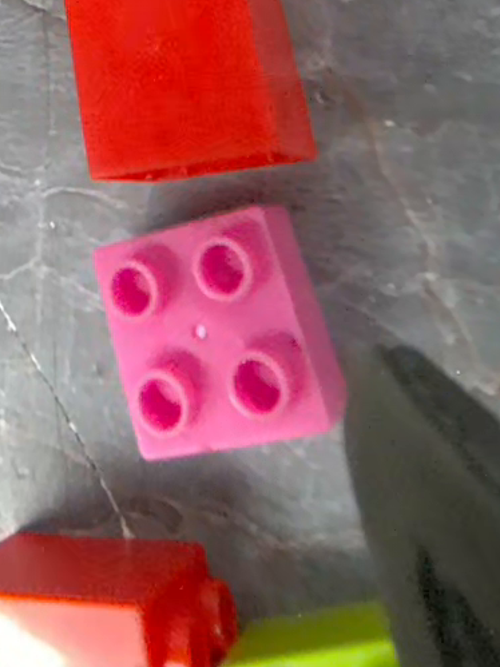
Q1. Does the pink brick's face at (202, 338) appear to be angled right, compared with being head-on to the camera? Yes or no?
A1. No

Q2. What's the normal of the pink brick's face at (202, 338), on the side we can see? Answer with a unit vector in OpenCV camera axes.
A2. [-0.27, 0.10, -0.96]

